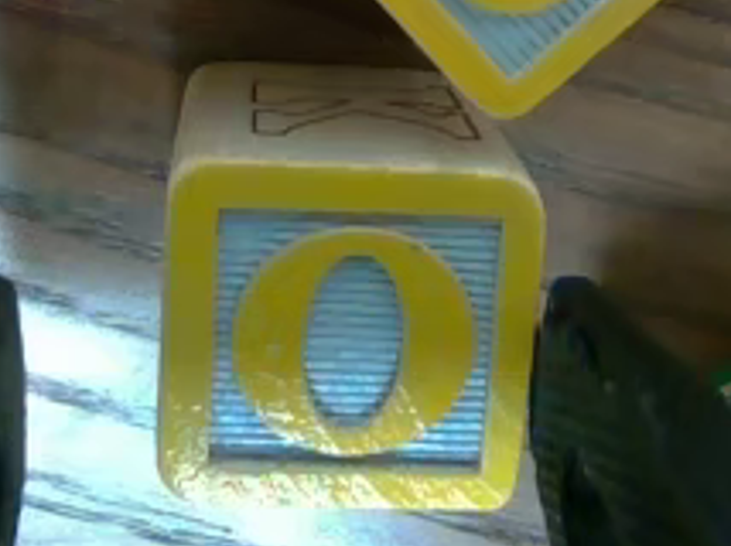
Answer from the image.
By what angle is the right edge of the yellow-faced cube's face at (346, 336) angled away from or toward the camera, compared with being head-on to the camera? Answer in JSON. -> {"direction": "away", "degrees": 5}
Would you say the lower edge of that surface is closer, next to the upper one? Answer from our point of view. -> nope
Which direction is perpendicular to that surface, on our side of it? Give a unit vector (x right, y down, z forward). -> (0.10, 0.37, -0.93)
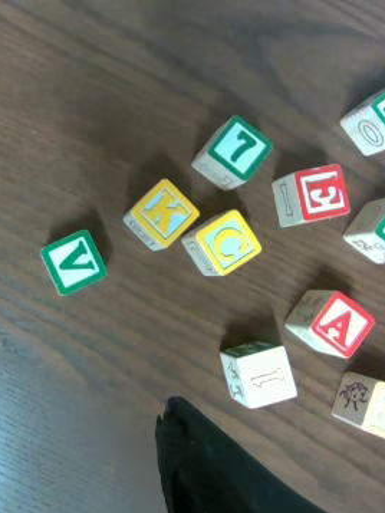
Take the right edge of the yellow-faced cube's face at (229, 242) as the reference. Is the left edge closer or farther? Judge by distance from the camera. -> closer
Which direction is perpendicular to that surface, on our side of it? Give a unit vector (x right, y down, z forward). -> (0.29, -0.03, -0.96)
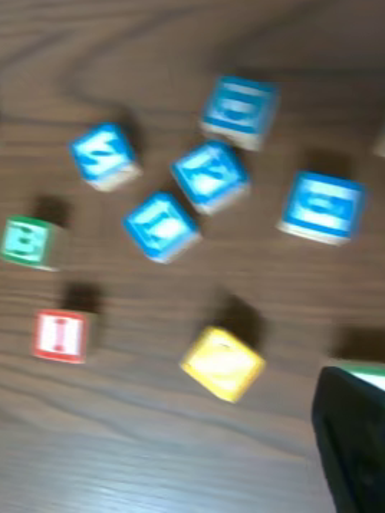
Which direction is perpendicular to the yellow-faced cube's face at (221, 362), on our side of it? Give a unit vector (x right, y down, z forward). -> (-0.10, -0.09, -0.99)
